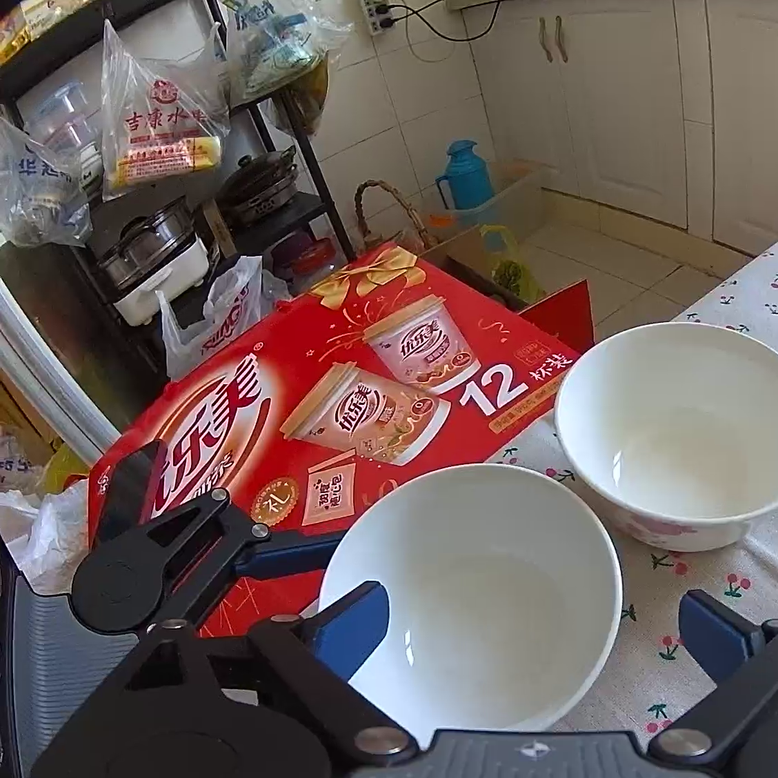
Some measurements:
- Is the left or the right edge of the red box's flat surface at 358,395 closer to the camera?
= right
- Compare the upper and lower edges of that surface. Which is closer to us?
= lower
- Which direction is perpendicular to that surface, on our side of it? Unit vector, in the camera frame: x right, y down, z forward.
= x=-0.37, y=-0.68, z=-0.63
